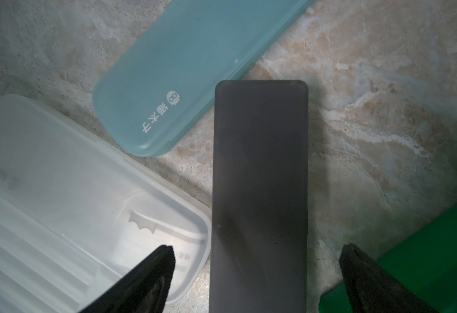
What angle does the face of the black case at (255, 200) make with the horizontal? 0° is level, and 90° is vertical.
2°
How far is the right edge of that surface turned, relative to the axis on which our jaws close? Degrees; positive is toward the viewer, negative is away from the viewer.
4
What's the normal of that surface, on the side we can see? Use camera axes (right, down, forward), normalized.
(-0.21, 0.02, -0.98)
